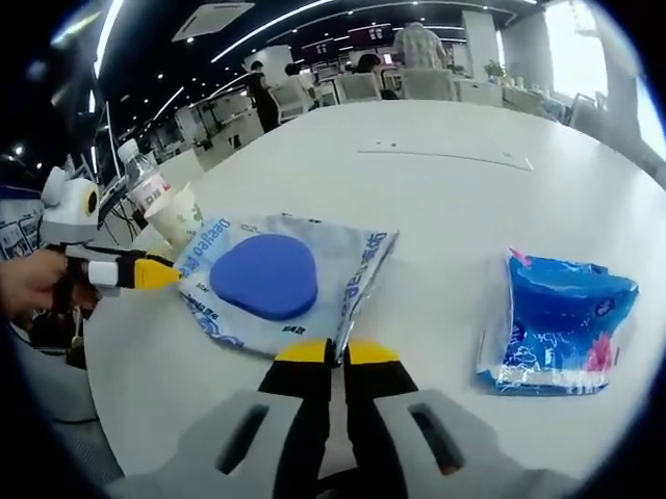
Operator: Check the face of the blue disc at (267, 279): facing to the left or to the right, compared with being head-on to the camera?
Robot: to the left
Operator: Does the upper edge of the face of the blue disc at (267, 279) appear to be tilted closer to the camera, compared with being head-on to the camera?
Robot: nope
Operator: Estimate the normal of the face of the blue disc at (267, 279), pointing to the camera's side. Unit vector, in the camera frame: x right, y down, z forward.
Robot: [-0.23, -0.64, -0.73]
